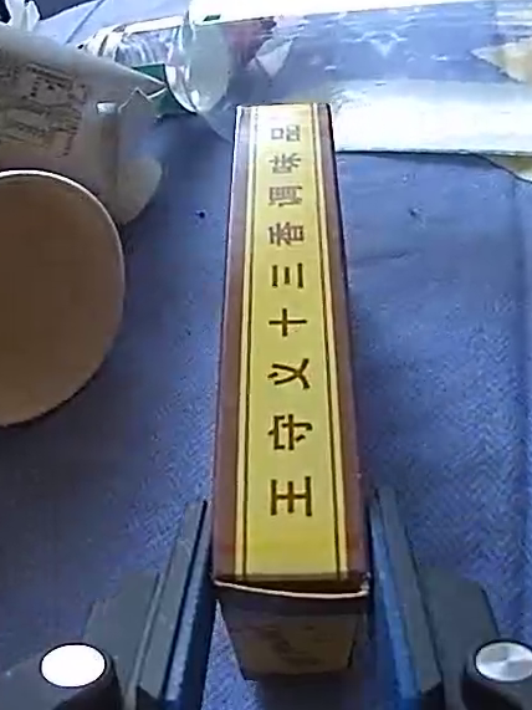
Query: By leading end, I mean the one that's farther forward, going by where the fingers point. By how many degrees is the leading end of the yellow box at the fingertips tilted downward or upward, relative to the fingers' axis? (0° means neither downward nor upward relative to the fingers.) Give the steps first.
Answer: Ends: upper (285, 105); lower (285, 675)
Axis, lower to upper (right, down, forward): x=0.02, y=-0.77, z=0.63
Fingers: x=0.03, y=-0.28, z=0.96
Result: Up by 34°
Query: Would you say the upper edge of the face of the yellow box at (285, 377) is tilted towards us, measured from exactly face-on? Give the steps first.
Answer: Normal (right, down, forward): x=-0.07, y=-0.64, z=-0.77
Result: No
